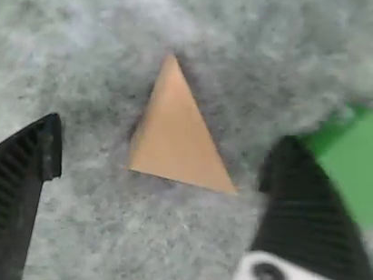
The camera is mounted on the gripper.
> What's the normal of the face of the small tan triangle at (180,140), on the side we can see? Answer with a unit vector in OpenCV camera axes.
(0.26, 0.49, -0.83)
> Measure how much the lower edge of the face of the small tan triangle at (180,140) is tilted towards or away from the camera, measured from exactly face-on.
away by 30°
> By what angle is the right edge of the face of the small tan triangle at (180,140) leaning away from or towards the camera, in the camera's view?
away by 17°
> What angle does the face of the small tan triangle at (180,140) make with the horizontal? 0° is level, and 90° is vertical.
3°
